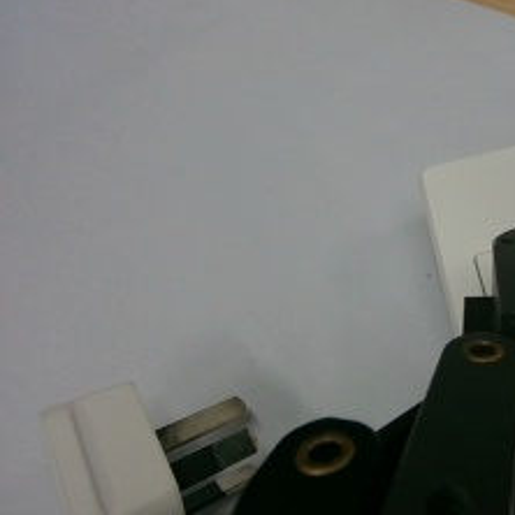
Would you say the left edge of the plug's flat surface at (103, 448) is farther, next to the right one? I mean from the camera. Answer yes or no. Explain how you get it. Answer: Normal (right, down, forward): (-0.10, -0.77, -0.63)
Result: Yes
